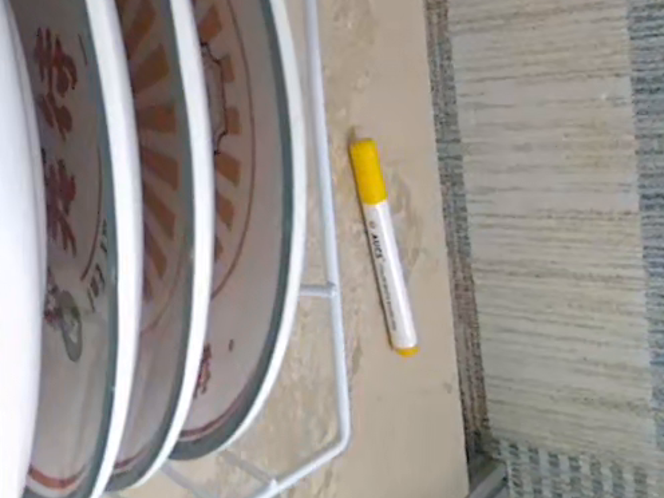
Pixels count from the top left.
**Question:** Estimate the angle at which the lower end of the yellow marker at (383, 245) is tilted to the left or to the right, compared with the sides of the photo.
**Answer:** 12° right

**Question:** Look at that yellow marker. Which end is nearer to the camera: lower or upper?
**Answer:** Upper

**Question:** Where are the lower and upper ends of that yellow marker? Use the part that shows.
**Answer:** (407, 356) and (360, 138)

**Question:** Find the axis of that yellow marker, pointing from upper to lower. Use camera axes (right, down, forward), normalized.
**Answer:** x=0.20, y=0.88, z=0.43

